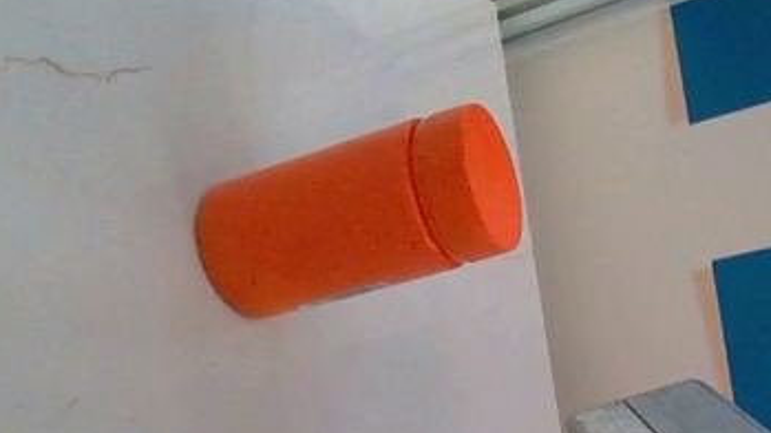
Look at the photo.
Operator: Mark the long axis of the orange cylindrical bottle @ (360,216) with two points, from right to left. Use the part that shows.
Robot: (515,169) and (203,263)
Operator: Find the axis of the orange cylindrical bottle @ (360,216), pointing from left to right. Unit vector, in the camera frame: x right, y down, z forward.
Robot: x=0.86, y=-0.26, z=-0.44
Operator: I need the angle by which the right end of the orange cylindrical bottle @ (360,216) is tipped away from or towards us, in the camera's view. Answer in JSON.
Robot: {"direction": "towards", "degrees": 28}
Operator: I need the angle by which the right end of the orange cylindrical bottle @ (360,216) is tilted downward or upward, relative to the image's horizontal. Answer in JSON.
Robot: {"direction": "up", "degrees": 17}
